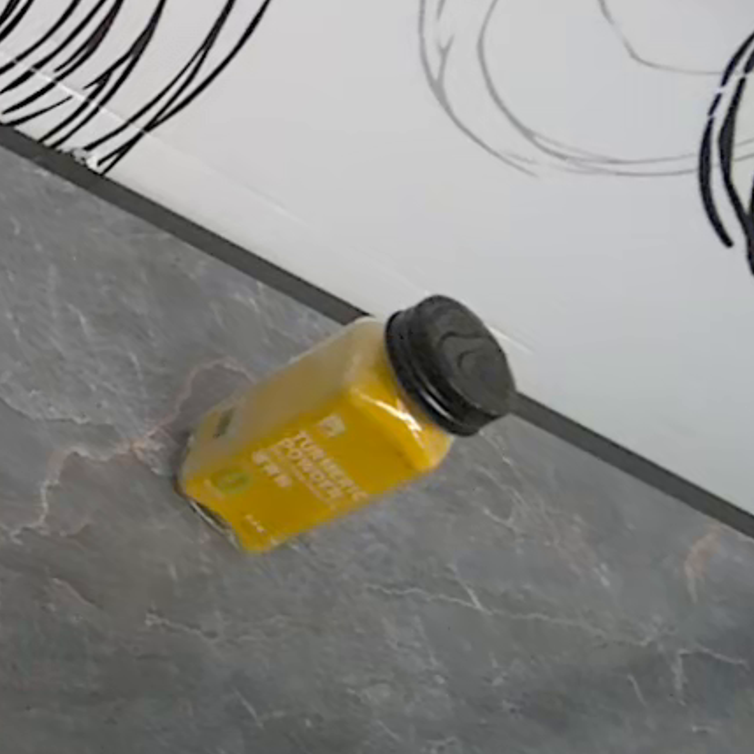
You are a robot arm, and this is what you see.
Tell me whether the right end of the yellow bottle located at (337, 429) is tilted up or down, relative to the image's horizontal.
Up

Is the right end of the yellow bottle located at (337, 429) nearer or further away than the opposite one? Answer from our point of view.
Nearer

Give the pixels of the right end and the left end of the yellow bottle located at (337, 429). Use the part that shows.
(493, 337) and (195, 513)

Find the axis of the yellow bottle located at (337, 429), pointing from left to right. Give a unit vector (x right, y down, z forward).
x=0.75, y=-0.50, z=-0.43

